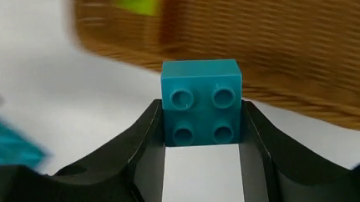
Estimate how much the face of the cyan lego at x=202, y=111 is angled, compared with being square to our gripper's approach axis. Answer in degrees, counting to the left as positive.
-3
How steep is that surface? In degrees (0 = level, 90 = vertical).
35 degrees.
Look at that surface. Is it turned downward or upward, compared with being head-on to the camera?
Down.
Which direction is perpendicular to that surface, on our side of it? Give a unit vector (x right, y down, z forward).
(-0.02, 0.40, -0.92)
